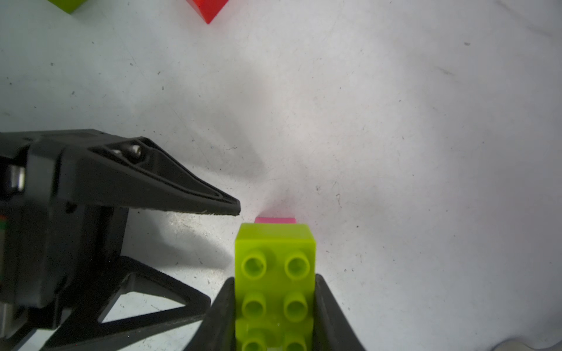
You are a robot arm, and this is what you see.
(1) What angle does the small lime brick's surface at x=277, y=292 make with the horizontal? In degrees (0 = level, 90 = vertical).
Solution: 4 degrees
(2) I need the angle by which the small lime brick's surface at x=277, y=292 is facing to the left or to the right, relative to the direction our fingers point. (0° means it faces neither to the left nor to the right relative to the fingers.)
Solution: 2 degrees to the right
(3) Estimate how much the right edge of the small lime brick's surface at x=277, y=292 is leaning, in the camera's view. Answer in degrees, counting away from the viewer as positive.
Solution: 3
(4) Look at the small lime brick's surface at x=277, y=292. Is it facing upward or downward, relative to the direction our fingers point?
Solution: upward
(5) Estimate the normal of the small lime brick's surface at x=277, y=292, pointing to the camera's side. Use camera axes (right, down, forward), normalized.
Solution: [0.06, 0.05, -1.00]
